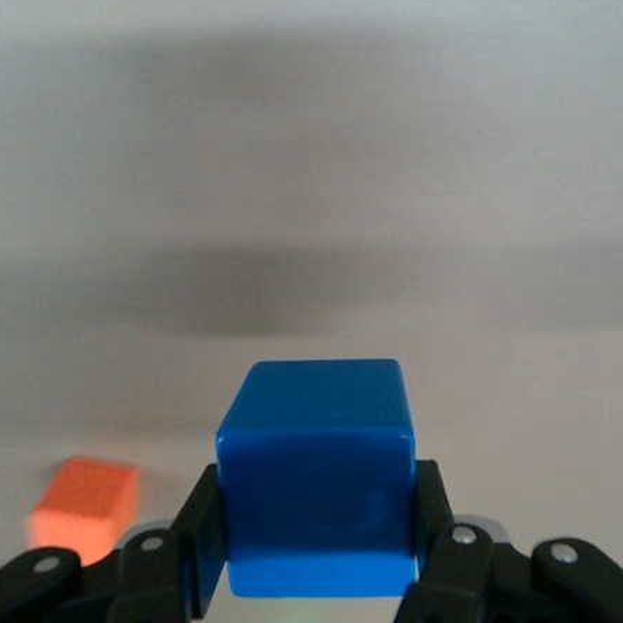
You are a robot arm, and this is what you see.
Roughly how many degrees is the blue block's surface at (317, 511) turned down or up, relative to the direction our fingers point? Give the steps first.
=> Normal (right, down, forward): (-0.11, 0.21, -0.97)
Fingers: (0.07, -0.16, 0.98)
Result: Down by 3 deg.
